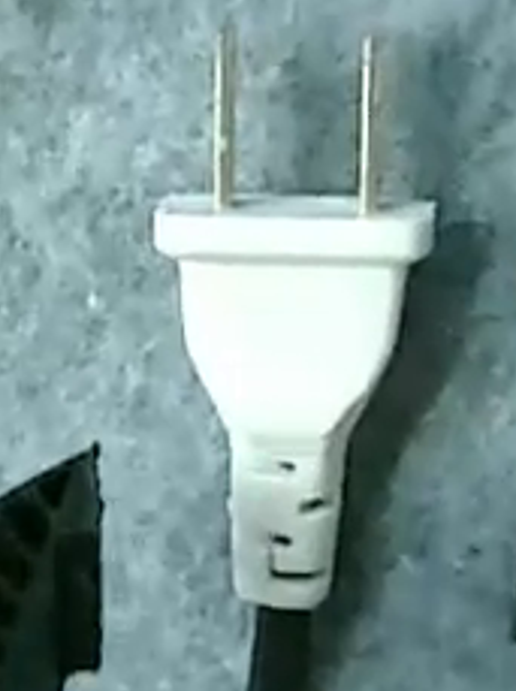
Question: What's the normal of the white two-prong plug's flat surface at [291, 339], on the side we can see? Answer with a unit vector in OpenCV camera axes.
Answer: (-0.11, 0.28, -0.95)

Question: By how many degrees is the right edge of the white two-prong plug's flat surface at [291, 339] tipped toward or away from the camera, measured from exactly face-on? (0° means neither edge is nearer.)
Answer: toward by 5°

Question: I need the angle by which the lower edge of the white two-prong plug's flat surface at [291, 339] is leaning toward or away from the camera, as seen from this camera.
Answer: away by 16°

